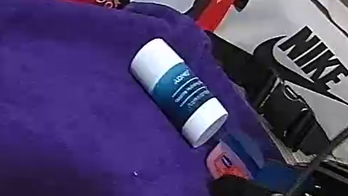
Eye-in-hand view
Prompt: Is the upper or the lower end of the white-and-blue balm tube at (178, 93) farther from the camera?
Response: the upper end

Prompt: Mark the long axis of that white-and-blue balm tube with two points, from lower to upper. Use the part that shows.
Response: (215, 138) and (139, 49)

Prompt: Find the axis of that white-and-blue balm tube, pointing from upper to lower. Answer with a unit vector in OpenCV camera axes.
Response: x=0.65, y=0.71, z=-0.27

